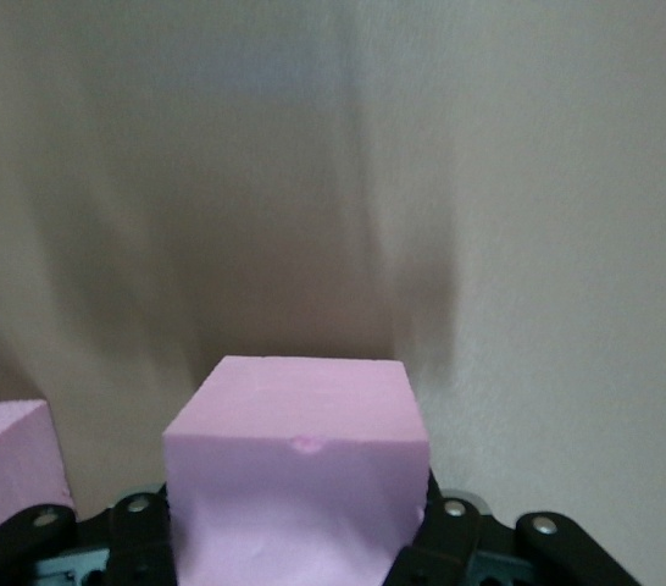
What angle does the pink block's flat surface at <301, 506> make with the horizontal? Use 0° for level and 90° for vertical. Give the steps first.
Normal (right, down, forward): [-0.02, 0.16, -0.99]
Up: [-0.05, 0.23, -0.97]
Result: 4 degrees
